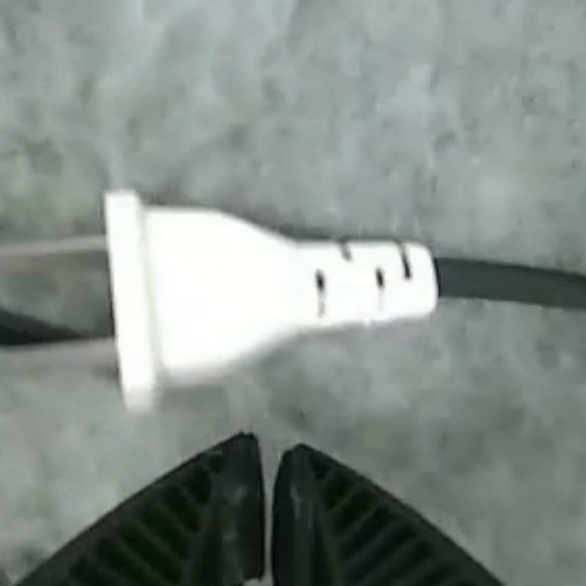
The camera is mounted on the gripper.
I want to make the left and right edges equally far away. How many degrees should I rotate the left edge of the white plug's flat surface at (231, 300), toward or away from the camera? Turn it 15 deg away from the camera
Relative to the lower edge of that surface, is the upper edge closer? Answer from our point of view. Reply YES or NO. YES
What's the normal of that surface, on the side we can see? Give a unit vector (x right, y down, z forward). (0.32, 0.19, -0.93)
